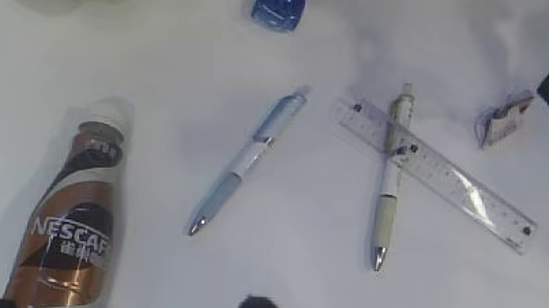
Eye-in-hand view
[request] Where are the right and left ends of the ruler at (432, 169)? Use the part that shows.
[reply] (533, 243) and (341, 102)
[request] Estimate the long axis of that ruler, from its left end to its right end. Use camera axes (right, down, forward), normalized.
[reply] x=0.79, y=0.62, z=0.05
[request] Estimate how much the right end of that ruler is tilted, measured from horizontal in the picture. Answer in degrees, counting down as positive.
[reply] 36
